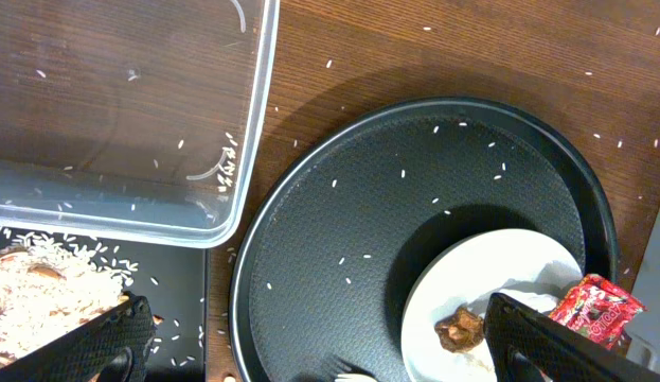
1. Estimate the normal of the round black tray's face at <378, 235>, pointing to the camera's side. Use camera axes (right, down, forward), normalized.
[0.18, 0.18, -0.97]
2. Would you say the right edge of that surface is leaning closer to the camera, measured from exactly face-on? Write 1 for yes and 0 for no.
0
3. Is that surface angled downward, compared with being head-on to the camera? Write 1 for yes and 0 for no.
1
